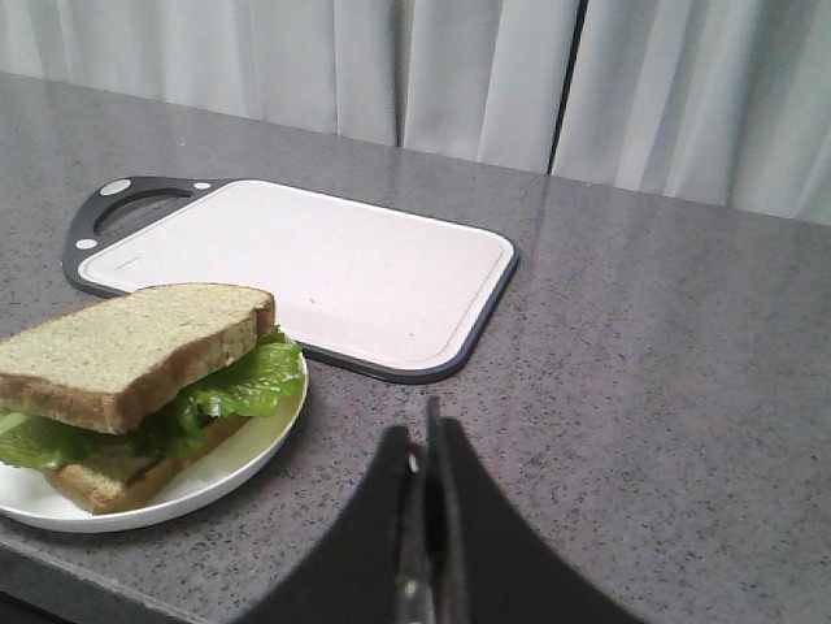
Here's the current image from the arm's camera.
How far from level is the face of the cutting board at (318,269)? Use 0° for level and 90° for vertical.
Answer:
1 deg
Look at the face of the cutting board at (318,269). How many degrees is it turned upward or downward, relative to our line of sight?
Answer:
61 deg up
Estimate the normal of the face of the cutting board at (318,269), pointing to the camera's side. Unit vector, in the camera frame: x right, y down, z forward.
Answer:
(0.08, -0.84, -0.53)
